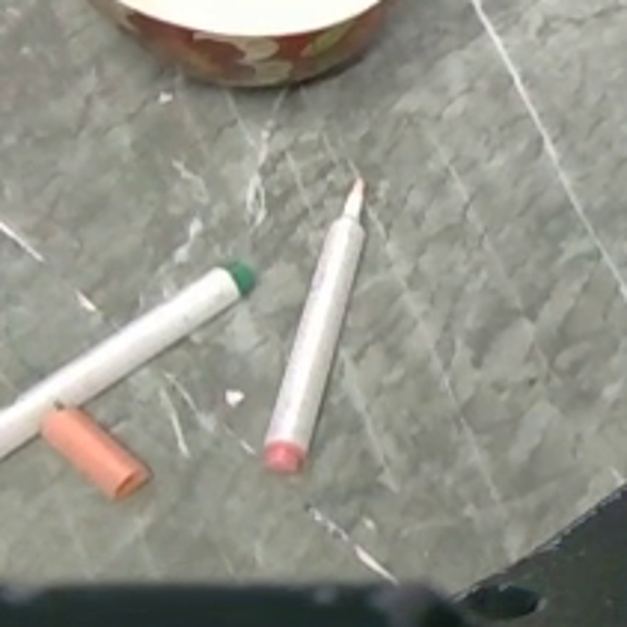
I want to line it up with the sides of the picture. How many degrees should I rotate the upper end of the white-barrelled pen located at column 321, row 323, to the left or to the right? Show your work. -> Ends: upper column 361, row 179; lower column 280, row 472
Result: Turn it 16° left
